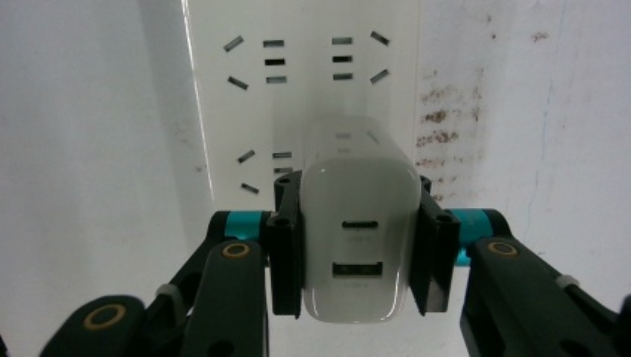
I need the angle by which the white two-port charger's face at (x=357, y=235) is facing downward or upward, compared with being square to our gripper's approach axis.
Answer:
1° downward
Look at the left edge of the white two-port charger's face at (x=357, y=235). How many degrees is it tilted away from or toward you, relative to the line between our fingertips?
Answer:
2° toward me
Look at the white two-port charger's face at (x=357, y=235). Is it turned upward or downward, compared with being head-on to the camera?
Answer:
downward
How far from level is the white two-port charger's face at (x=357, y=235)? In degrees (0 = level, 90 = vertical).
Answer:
3°
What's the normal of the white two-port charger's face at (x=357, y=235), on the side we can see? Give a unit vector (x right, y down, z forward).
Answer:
(0.04, 0.33, -0.94)
